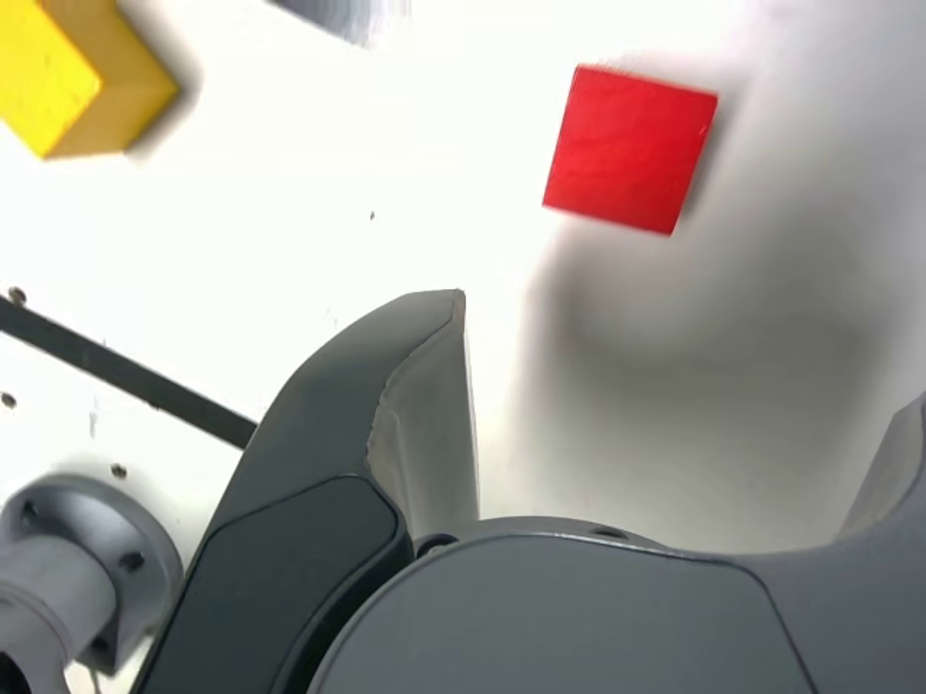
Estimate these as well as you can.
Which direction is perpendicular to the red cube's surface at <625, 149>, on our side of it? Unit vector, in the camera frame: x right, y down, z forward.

(-0.16, 0.39, -0.91)

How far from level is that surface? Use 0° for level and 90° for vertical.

1°

